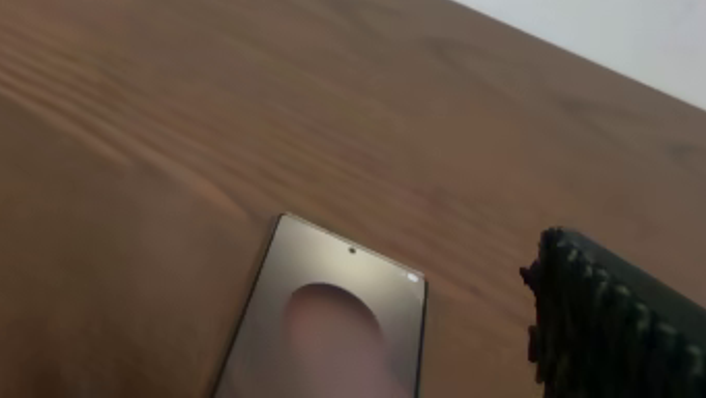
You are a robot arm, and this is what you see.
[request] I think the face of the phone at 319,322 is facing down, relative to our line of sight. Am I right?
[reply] No.
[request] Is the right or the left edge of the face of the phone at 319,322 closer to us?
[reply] Left.
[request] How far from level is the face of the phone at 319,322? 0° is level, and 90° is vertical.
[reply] 1 degree.
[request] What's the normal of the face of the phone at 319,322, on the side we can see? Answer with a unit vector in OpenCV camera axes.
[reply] (0.41, -0.64, -0.65)
